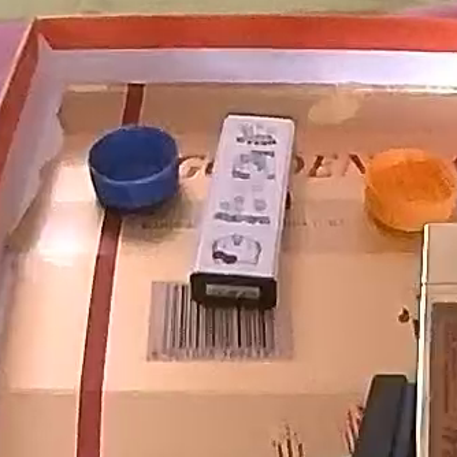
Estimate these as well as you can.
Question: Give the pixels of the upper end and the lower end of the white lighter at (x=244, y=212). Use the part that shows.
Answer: (x=263, y=112) and (x=227, y=313)

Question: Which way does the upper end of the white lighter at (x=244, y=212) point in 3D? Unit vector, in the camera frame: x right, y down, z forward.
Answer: (0.14, -0.69, 0.71)

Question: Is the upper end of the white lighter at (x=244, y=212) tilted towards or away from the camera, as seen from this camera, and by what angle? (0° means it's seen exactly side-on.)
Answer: Away by 47 deg.

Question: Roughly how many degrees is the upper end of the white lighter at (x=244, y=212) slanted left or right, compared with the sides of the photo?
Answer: Right by 10 deg.

